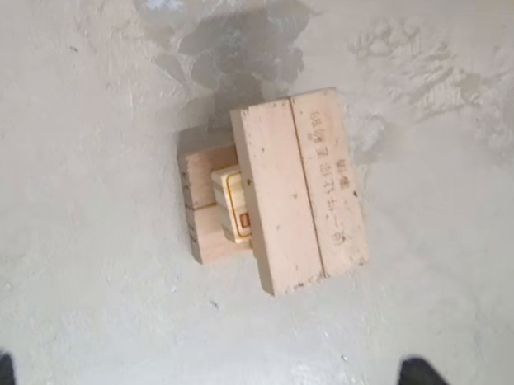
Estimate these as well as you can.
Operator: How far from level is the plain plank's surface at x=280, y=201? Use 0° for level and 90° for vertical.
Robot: 1 degree
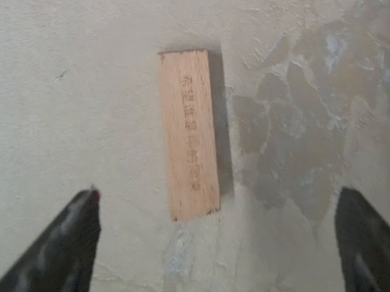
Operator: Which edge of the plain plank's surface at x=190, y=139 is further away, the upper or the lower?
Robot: lower
